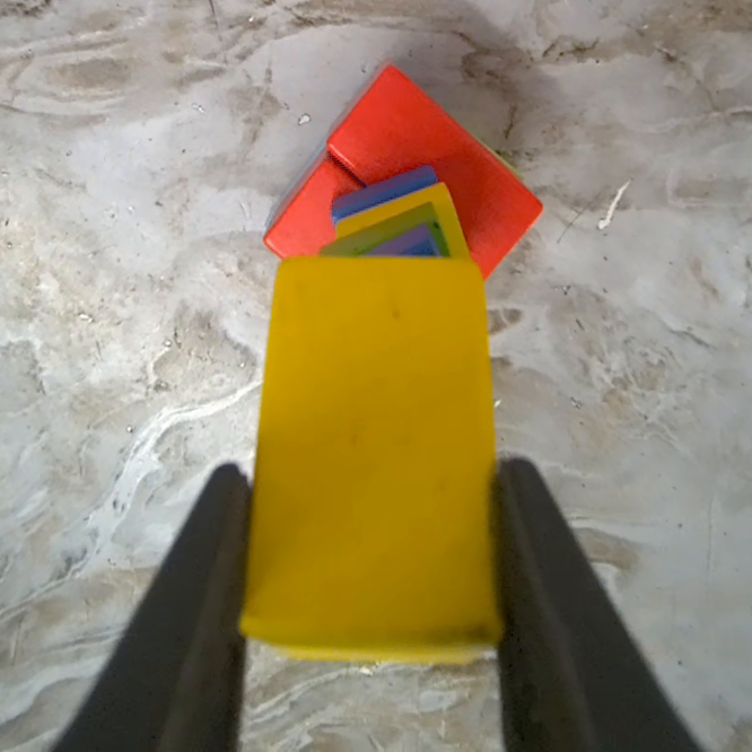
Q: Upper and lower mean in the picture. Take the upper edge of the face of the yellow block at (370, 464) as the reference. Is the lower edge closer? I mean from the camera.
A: yes
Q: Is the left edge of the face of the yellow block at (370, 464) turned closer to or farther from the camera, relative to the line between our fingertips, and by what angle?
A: farther by 1°
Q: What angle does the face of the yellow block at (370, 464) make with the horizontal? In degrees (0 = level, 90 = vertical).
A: 43°
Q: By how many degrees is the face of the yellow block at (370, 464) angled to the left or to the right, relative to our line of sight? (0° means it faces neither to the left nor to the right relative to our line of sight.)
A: 0°
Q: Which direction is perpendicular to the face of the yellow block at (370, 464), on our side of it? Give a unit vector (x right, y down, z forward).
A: x=0.00, y=-0.31, z=-0.95
